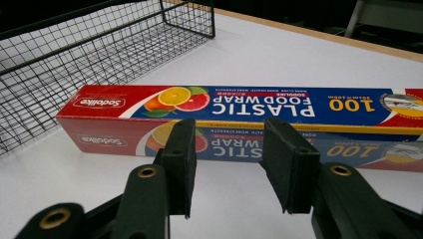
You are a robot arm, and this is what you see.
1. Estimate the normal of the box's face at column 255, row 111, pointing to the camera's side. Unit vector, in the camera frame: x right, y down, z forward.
x=-0.06, y=-0.71, z=-0.70
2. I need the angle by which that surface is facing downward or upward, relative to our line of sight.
upward by 48 degrees
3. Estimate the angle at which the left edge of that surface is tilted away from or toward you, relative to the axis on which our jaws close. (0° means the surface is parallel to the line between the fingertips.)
away from me by 4 degrees
